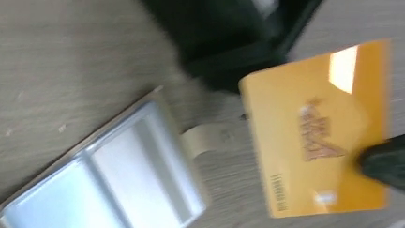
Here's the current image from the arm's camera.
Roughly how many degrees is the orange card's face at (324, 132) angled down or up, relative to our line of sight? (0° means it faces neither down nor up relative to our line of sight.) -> 26 deg down
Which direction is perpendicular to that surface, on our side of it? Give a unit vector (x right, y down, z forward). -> [-0.17, 0.38, -0.91]
